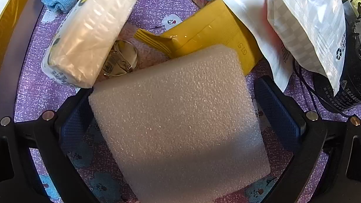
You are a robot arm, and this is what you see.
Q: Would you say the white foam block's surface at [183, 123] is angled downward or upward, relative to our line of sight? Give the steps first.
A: Normal (right, down, forward): [0.04, 0.08, -1.00]
Result: Down.
